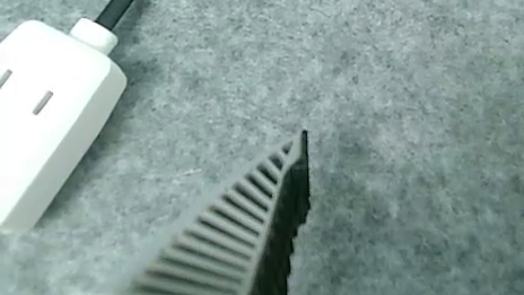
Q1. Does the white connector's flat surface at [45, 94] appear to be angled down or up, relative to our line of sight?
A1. up

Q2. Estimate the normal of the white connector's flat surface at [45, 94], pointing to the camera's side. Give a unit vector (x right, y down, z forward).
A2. (0.00, -0.18, -0.98)

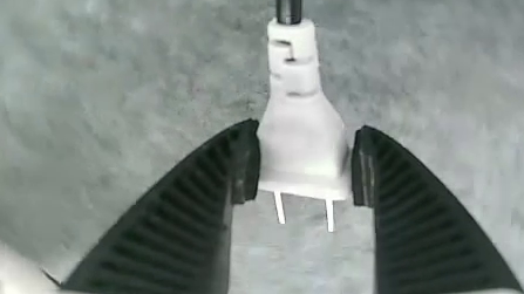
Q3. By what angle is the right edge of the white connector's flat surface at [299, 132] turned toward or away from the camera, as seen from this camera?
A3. 10 degrees toward the camera

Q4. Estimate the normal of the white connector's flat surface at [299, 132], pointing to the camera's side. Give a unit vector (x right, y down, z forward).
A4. (-0.21, 0.59, -0.78)

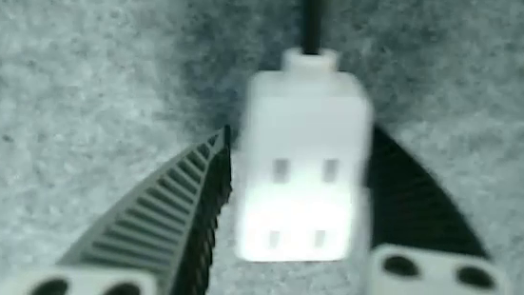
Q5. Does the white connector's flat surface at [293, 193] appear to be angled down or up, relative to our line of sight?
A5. down

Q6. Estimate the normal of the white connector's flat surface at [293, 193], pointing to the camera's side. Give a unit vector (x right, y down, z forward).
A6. (0.02, 0.52, -0.85)

